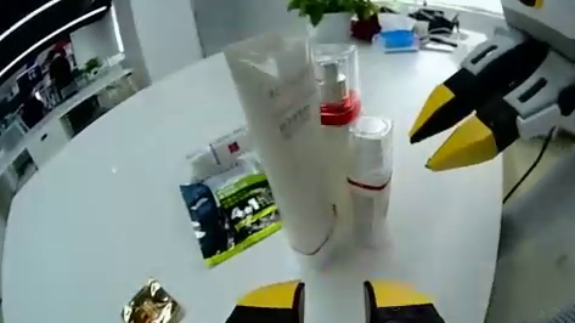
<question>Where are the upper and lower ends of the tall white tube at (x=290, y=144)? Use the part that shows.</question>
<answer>(x=266, y=34) and (x=318, y=253)</answer>
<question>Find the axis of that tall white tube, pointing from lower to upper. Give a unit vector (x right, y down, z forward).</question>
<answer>[-0.21, -0.80, -0.55]</answer>
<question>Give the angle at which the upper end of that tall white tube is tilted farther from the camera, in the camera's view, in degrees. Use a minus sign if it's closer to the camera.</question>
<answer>-37</answer>
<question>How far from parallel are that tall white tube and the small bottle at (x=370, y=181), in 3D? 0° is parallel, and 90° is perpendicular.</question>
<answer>3 degrees</answer>
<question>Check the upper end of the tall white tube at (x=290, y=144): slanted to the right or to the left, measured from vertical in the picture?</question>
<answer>left</answer>
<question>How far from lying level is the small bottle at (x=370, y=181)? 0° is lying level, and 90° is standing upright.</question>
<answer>86 degrees</answer>
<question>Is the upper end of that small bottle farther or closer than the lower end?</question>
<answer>closer</answer>
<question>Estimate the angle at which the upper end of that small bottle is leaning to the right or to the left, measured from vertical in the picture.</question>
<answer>1 degree right</answer>
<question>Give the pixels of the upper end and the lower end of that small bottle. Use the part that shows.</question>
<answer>(x=370, y=115) and (x=368, y=246)</answer>
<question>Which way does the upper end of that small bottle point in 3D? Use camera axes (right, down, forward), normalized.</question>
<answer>[-0.17, -0.83, -0.53]</answer>
